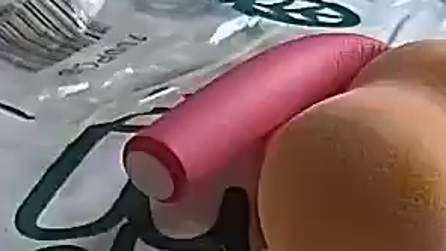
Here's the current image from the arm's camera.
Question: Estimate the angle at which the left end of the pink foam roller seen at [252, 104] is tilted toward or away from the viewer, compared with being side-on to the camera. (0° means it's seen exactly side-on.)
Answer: toward by 46°

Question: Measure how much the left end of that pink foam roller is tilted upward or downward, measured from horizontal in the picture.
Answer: down by 32°

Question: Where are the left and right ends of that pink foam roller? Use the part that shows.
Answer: [132, 183] and [374, 30]

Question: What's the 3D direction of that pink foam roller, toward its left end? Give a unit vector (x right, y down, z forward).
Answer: x=-0.61, y=0.41, z=-0.68

